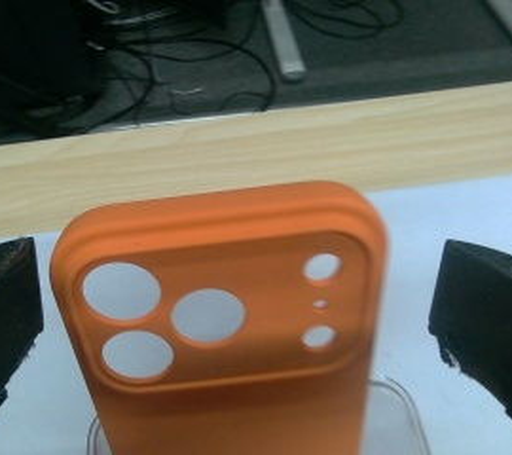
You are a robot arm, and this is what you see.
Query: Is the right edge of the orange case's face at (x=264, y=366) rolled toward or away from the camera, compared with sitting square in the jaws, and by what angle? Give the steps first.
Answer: Normal (right, down, forward): [0.17, 0.47, -0.87]
Line between the fingertips: [0.99, 0.01, 0.14]
Result: 3° away.
